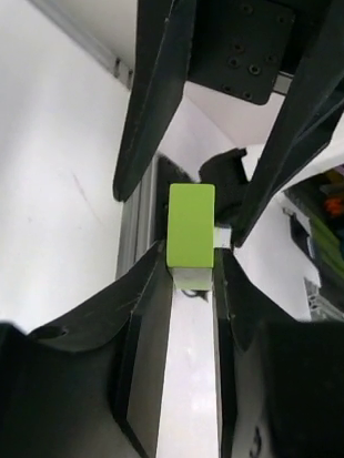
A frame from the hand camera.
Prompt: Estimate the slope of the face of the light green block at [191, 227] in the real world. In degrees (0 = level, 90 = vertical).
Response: 57 deg

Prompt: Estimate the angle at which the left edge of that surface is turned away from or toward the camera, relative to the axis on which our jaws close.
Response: 0 deg

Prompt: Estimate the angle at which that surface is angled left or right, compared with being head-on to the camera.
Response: left by 3 deg

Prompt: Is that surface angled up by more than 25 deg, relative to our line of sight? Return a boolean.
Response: false

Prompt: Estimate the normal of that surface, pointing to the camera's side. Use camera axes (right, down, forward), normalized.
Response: [-0.09, -0.23, -0.97]

